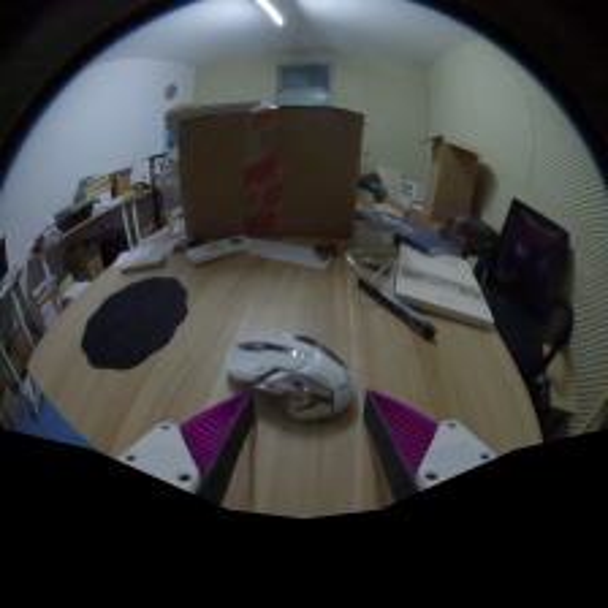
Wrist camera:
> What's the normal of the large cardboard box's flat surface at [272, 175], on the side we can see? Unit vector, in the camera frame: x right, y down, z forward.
[0.02, 0.59, -0.81]
